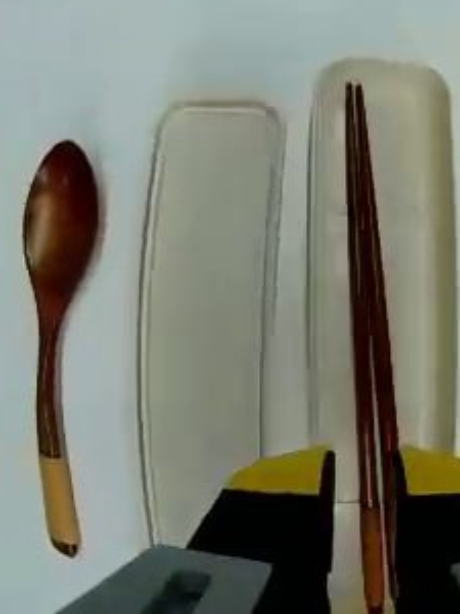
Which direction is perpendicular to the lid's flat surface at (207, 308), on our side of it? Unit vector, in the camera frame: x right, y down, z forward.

[-0.17, 0.01, -0.99]

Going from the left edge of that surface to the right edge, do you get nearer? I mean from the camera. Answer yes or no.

yes

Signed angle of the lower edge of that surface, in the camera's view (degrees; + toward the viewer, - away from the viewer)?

-1

